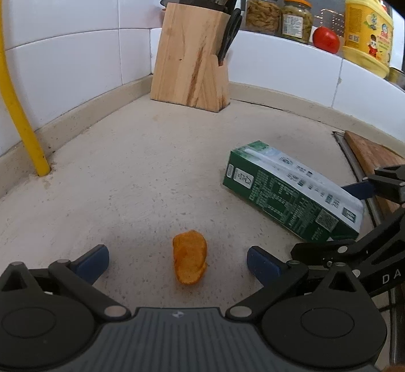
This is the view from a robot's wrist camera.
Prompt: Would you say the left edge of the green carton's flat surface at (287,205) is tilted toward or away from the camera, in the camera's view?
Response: Away

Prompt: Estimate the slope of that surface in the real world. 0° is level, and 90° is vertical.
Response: 86°

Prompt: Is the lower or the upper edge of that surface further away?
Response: Lower

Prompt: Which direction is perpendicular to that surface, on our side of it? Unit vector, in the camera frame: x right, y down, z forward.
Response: (-0.70, 0.37, -0.62)

